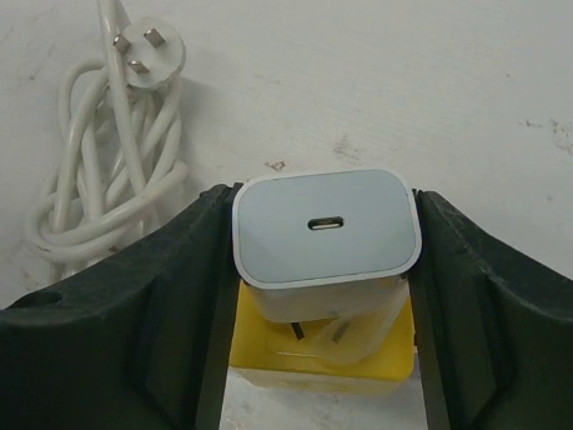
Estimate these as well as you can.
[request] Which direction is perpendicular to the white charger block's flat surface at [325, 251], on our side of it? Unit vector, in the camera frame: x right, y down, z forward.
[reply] x=-0.07, y=-0.26, z=-0.96
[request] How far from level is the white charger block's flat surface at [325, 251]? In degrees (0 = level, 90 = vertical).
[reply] 4°
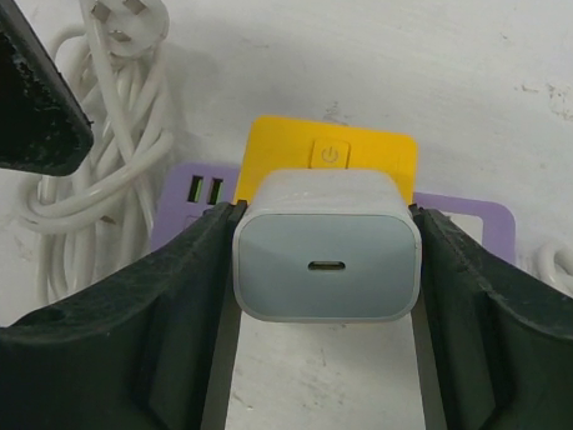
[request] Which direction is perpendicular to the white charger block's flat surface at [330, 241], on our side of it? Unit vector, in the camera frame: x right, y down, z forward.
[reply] x=-0.11, y=0.26, z=-0.96
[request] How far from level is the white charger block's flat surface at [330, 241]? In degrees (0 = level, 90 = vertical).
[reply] 29°
